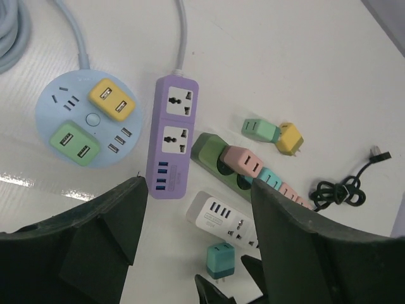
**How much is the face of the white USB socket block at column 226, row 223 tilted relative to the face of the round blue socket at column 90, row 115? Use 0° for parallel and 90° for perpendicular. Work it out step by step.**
Normal (right, down, forward): x=0.47, y=0.11, z=-0.88
Other normal: x=0.44, y=0.15, z=-0.88
Result: 3°

